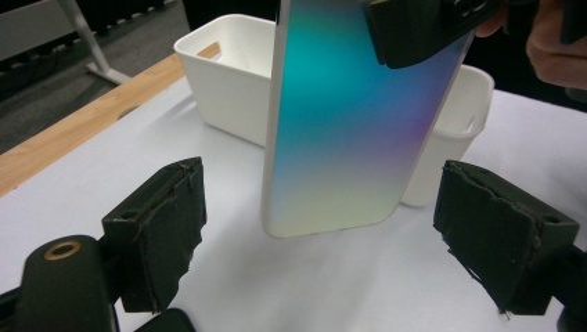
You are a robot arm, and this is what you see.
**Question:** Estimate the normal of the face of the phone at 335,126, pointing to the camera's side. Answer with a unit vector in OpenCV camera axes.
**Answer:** [0.23, 0.59, -0.77]

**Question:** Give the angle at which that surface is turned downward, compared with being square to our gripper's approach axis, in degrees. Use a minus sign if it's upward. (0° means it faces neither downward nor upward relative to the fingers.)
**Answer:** 19

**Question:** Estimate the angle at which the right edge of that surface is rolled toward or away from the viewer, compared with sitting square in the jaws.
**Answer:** 14 degrees away

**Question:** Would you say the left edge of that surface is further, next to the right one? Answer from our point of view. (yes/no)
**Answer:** no

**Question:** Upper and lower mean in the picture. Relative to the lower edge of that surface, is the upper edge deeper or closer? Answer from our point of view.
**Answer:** closer

